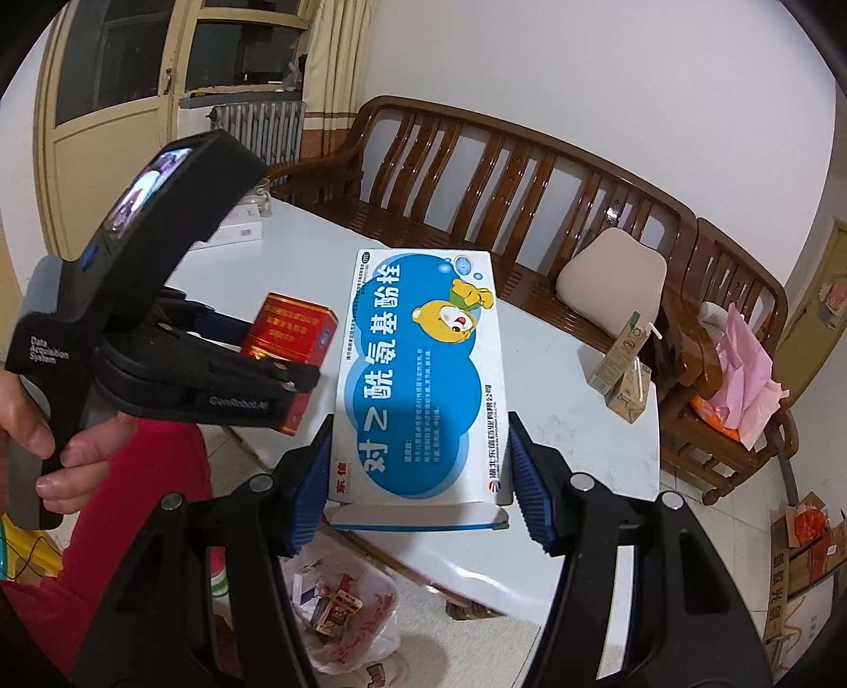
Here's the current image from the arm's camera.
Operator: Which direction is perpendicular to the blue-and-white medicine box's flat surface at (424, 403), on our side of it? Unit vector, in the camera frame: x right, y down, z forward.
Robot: (0.04, -0.48, -0.88)
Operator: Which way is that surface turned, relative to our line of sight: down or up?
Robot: up
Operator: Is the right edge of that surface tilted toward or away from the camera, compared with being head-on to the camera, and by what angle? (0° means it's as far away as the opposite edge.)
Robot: away from the camera by 3 degrees
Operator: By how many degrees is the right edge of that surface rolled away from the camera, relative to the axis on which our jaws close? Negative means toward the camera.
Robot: 2
